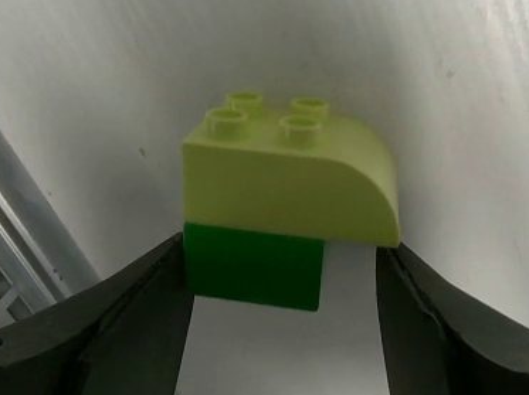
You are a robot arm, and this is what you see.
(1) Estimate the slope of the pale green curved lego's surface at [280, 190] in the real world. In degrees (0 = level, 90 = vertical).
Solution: 4 degrees
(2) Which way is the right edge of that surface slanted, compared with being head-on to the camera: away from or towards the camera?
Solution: towards
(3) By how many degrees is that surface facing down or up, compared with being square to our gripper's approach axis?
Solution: 23 degrees up
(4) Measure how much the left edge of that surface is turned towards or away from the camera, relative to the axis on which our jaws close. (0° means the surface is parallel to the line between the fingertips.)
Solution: 6 degrees away
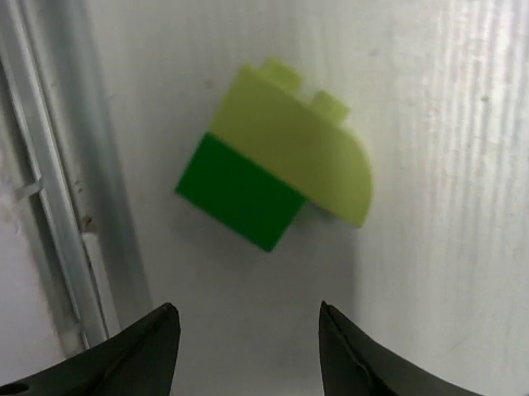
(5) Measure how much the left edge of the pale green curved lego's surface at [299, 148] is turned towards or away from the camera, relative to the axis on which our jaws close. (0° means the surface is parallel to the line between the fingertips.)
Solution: 6 degrees away
